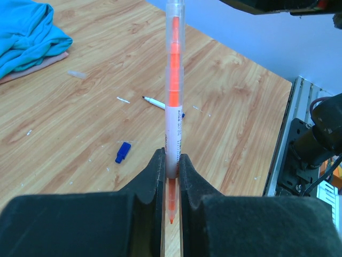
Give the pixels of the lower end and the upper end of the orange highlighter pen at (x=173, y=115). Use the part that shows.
(x=171, y=223) and (x=176, y=0)
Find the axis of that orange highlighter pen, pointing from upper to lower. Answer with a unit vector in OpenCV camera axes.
[-0.02, 0.93, 0.36]
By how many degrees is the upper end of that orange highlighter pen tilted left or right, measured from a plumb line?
Left by 24 degrees.
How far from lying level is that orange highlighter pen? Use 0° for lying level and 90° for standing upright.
56 degrees.
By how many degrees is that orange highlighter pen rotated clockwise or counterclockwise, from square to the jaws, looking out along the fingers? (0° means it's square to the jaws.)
0 degrees.
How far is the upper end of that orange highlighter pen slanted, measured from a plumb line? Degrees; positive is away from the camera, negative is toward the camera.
27
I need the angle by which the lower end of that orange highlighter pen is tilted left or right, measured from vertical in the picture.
Left by 1 degree.
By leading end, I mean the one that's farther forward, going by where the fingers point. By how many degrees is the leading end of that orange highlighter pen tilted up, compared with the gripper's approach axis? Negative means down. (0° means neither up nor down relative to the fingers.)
62
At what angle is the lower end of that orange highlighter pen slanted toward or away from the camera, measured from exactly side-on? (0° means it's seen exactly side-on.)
Away by 23 degrees.
